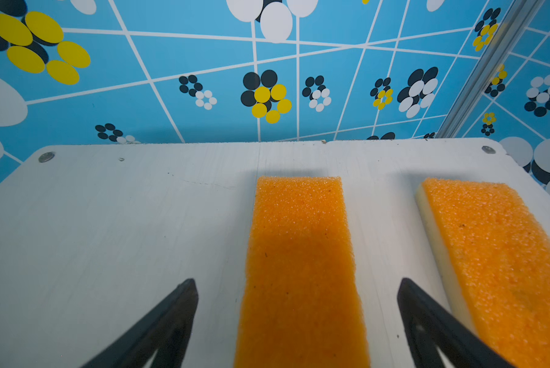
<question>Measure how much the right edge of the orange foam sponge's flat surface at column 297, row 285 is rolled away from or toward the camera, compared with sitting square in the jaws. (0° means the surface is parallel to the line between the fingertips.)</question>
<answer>0 deg</answer>
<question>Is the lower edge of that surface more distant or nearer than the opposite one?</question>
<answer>Nearer</answer>
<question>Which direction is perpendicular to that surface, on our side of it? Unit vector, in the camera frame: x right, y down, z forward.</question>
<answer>(-0.07, -0.63, -0.78)</answer>
